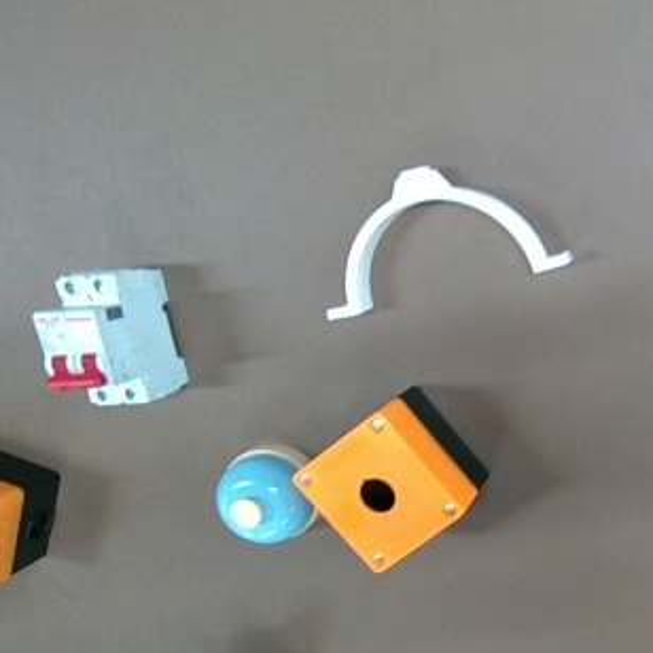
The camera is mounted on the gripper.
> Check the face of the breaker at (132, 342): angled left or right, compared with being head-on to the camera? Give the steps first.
Normal (right, down, forward): x=0.87, y=-0.11, z=-0.48
Result: right
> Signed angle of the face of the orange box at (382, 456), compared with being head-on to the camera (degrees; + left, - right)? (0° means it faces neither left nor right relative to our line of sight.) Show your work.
Normal (right, down, forward): x=-0.44, y=0.19, z=-0.88
Result: 24
